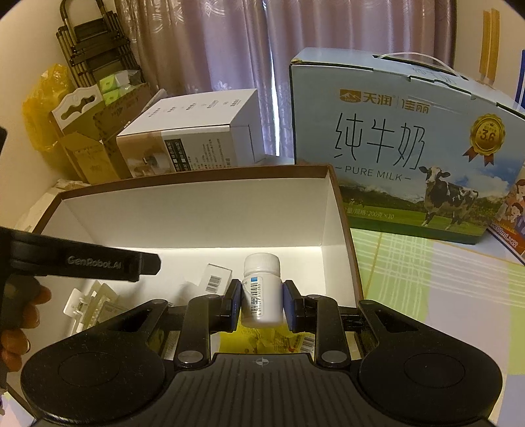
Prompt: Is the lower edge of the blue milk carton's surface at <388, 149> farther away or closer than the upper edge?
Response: farther away

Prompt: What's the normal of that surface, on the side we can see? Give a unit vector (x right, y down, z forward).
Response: [-0.27, 0.71, -0.65]

